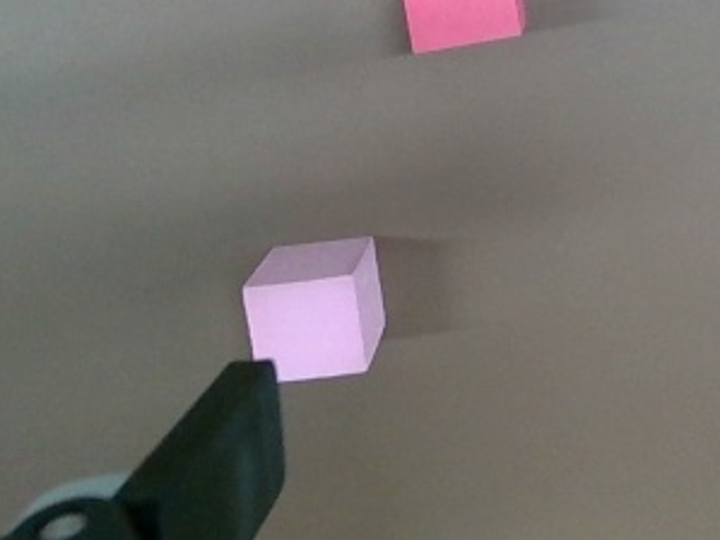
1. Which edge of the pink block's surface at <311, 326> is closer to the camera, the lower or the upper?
upper
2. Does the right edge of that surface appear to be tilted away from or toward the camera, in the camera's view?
toward
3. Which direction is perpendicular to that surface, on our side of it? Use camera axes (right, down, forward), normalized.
(-0.23, 0.40, -0.88)
